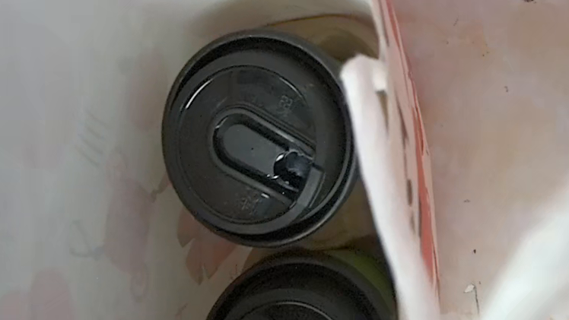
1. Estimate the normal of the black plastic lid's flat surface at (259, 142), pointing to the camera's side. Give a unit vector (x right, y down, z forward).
(-0.37, 0.16, -0.91)
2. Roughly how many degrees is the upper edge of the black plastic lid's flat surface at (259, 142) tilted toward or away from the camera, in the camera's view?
8 degrees toward.
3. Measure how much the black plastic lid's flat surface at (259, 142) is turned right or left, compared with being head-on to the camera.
25 degrees left.
